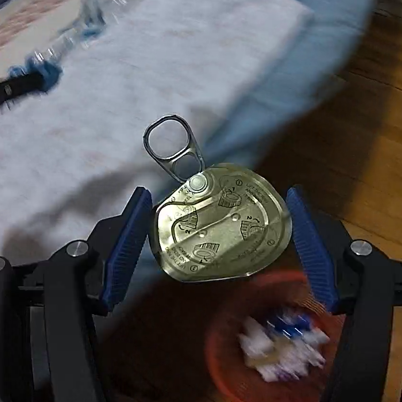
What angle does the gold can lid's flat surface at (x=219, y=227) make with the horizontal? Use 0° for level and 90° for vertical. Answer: 5 degrees.
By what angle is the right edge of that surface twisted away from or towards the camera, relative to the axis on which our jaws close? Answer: 6 degrees towards.
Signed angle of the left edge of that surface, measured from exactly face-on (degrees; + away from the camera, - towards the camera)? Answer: 6
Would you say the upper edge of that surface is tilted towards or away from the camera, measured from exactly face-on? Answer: Away.
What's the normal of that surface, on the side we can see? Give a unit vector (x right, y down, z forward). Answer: (-0.15, -0.39, -0.91)
